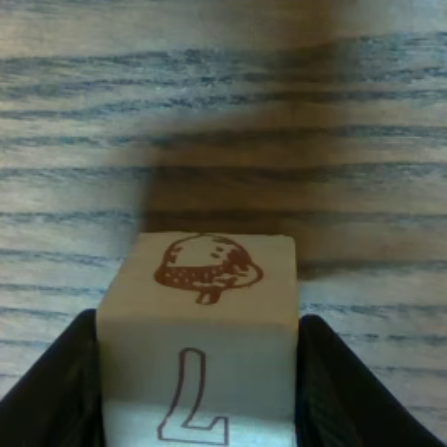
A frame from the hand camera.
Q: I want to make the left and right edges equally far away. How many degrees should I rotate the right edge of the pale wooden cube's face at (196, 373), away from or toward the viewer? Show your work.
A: Normal (right, down, forward): [-0.06, 0.25, -0.97]
Result: turn it 7° away from the viewer
